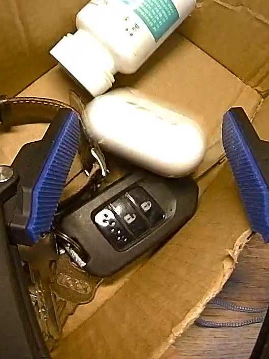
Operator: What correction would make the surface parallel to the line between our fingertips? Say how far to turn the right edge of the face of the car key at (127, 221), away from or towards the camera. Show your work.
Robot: Normal (right, down, forward): x=0.22, y=-0.18, z=-0.96
Line between the fingertips: x=1.00, y=0.01, z=-0.04
Result: turn it towards the camera by 15 deg
